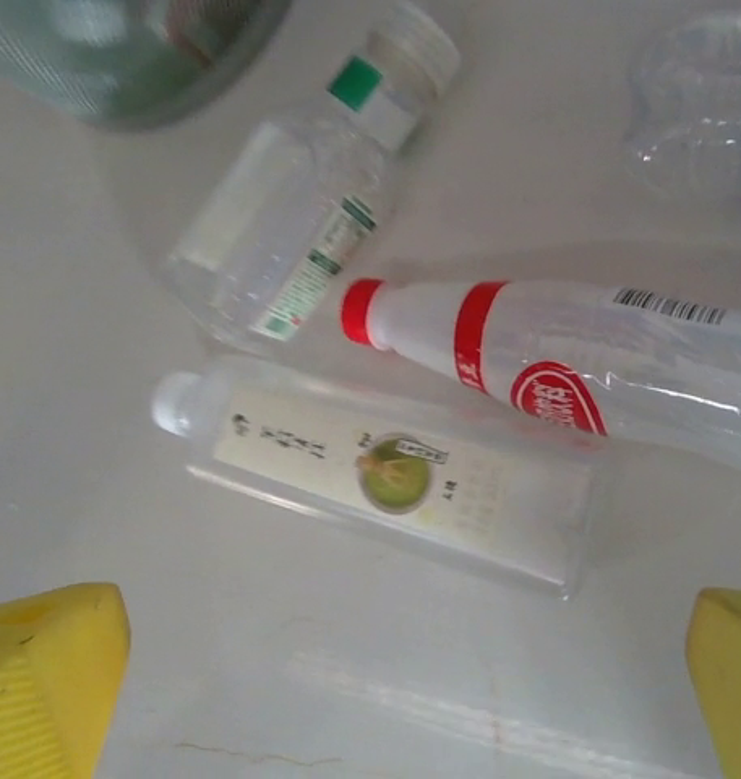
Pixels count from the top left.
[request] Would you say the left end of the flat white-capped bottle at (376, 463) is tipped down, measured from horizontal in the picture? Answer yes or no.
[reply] No
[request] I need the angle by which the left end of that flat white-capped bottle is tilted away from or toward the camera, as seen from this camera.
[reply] 26° away
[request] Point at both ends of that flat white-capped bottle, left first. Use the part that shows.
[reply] (154, 394) and (599, 532)
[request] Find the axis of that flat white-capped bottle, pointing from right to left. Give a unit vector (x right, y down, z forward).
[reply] x=-0.88, y=-0.23, z=0.43
